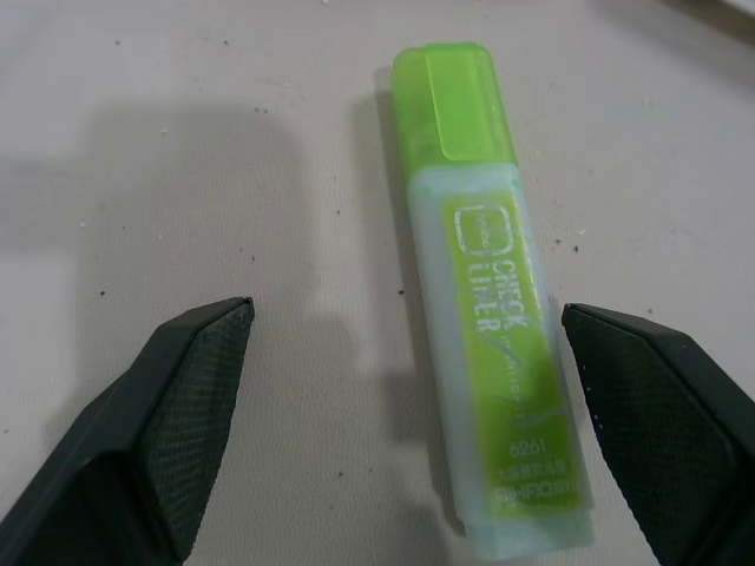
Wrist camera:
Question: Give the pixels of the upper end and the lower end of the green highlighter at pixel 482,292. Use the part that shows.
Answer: 434,42 and 529,557

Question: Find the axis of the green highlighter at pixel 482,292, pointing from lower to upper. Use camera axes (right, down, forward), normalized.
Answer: (-0.12, -0.96, 0.27)

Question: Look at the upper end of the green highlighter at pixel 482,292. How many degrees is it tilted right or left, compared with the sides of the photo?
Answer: left by 11°

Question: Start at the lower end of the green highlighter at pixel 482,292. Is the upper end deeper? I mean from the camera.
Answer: yep

